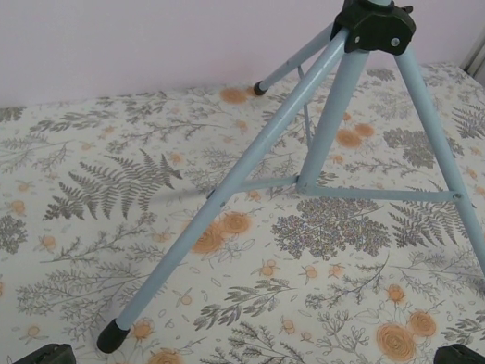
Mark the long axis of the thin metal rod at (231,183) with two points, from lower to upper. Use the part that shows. (118,327) and (350,33)
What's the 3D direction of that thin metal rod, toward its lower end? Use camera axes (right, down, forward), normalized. x=-0.62, y=0.78, z=0.09
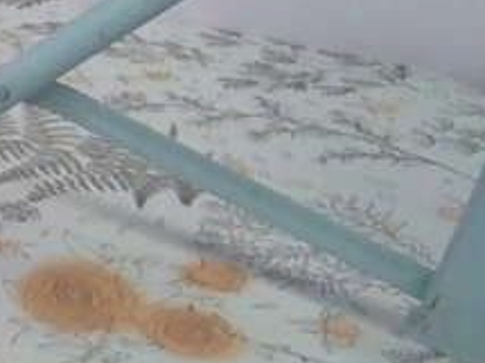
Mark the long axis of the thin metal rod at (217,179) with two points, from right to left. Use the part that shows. (429,287) and (40,87)
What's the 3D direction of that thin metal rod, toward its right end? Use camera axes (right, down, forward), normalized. x=0.81, y=0.51, z=0.30
